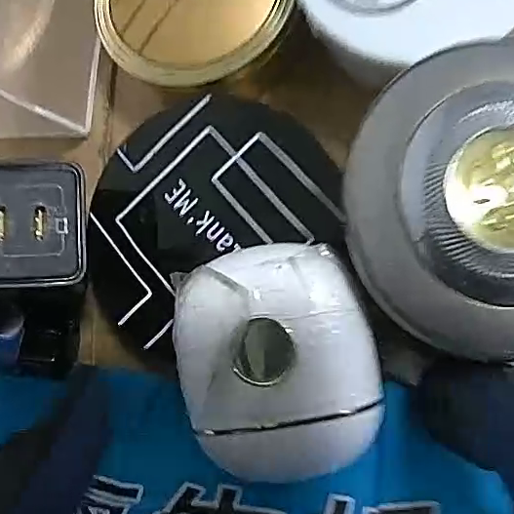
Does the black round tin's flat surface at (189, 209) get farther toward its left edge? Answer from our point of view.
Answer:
yes
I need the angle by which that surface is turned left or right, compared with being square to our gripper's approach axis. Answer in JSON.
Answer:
{"direction": "left", "degrees": 12}
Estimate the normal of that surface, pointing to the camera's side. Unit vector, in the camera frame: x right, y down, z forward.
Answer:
x=-0.25, y=-0.04, z=-0.97
